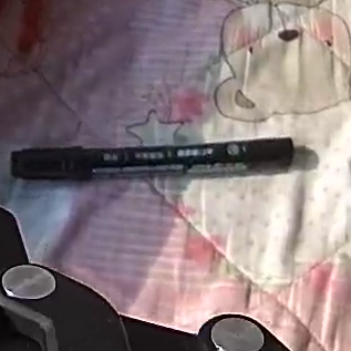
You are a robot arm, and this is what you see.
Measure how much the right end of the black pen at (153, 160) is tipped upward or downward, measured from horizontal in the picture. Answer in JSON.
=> {"direction": "up", "degrees": 2}
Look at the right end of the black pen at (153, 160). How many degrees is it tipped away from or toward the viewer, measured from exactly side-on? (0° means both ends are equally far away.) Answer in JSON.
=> {"direction": "away", "degrees": 8}
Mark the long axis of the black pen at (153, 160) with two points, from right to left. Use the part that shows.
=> (294, 151) and (11, 163)
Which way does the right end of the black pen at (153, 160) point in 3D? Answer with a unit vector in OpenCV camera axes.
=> [0.99, -0.02, 0.16]
